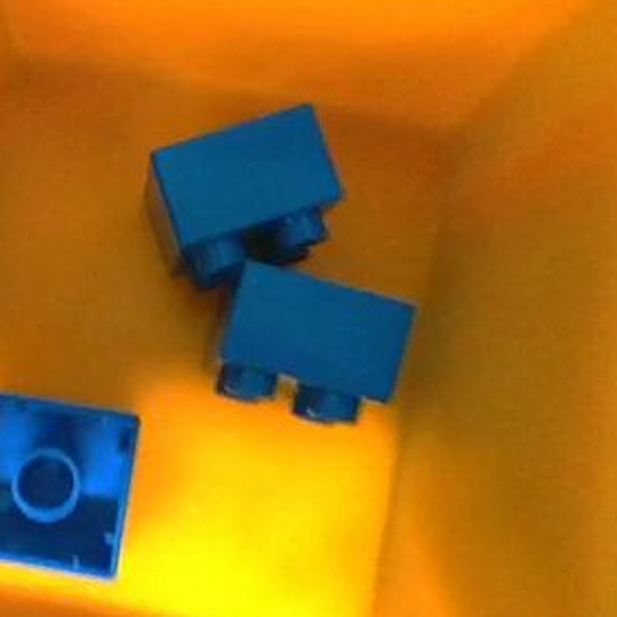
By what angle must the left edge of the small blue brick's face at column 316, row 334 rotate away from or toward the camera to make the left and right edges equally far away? turn it away from the camera by 9 degrees
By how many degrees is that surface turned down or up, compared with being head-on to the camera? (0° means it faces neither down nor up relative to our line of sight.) up by 5 degrees
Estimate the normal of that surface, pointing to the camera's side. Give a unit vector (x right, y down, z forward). [0.15, -0.12, -0.98]
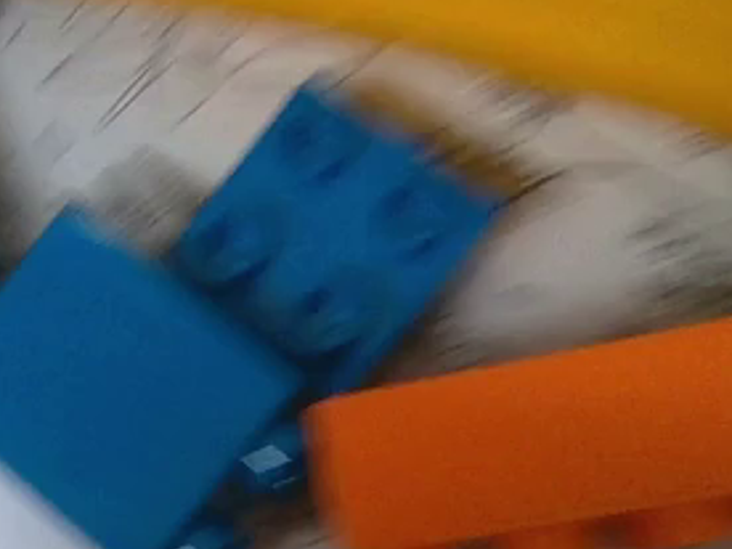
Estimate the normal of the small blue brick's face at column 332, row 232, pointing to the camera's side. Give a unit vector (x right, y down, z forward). [-0.03, -0.33, -0.95]
